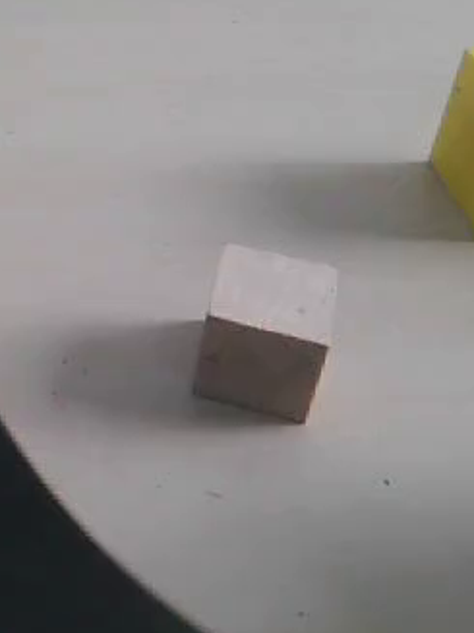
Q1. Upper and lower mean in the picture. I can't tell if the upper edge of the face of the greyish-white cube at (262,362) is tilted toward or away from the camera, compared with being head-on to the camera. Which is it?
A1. Toward the camera.

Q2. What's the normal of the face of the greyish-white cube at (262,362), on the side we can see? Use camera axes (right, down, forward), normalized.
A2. x=-0.15, y=0.65, z=-0.75

